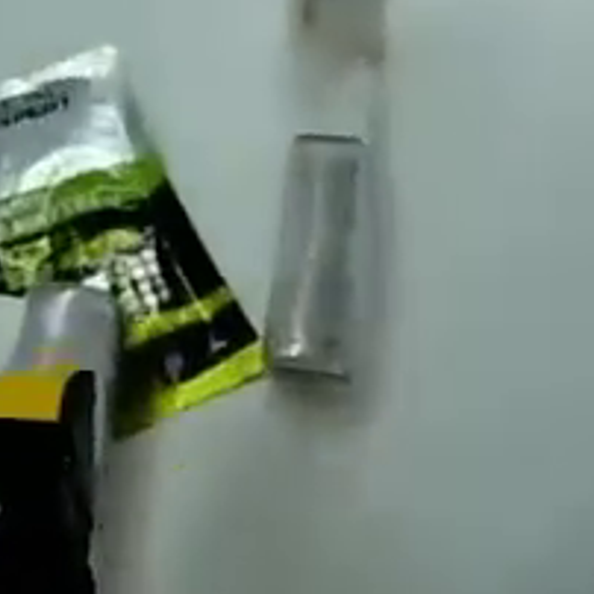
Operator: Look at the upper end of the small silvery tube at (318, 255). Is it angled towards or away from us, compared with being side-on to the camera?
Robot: Away.
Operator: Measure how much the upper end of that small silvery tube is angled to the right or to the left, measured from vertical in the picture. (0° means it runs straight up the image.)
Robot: Right by 3 deg.
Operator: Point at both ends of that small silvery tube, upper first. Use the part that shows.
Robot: (326, 134) and (312, 375)
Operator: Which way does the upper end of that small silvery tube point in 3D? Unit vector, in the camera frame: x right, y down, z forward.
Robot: x=0.07, y=-0.91, z=0.41
